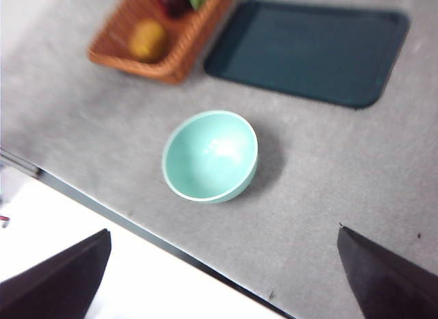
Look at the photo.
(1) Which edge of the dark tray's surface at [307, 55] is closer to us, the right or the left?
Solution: right
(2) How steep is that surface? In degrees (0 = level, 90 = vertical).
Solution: 0 degrees
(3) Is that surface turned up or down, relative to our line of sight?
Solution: up
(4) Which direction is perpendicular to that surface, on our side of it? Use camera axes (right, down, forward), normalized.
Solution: (-0.33, -0.43, -0.84)
